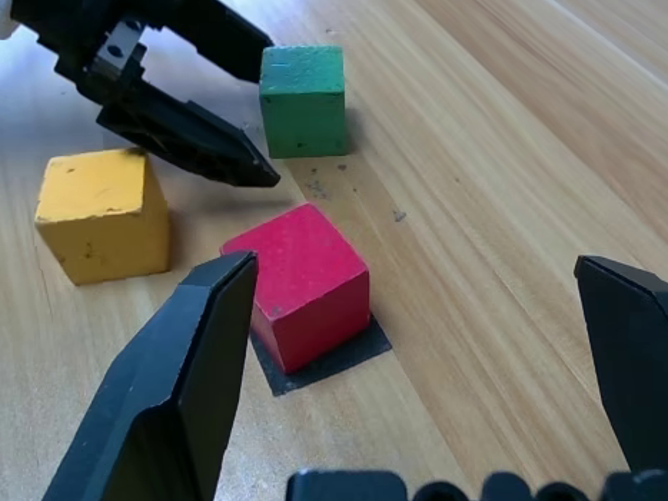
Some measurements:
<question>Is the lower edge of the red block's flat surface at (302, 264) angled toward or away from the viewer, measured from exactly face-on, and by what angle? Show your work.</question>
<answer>Normal (right, down, forward): (-0.06, -0.62, -0.78)
Result: toward by 37 degrees</answer>
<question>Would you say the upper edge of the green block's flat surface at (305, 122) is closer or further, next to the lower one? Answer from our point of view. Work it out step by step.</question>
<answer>Normal (right, down, forward): (0.03, 0.73, -0.68)
Result: closer</answer>
